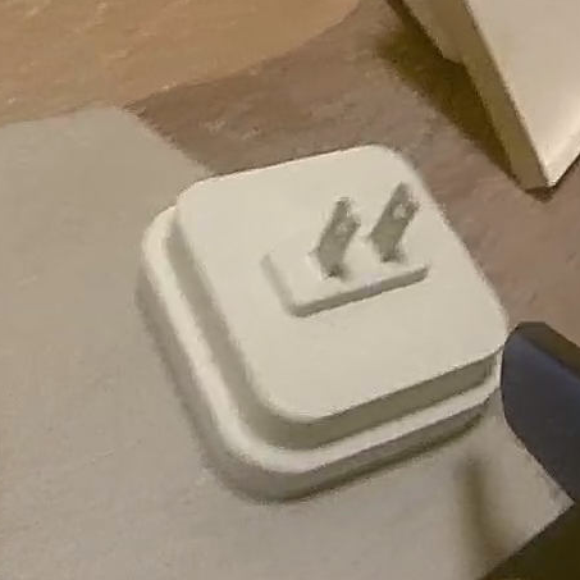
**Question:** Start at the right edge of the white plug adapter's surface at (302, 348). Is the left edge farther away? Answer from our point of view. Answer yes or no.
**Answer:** no

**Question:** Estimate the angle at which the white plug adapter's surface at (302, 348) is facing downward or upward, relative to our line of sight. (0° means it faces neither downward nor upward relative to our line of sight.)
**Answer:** 27 deg upward

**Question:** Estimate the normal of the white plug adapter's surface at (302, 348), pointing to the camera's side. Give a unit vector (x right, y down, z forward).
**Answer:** (0.26, -0.49, -0.83)

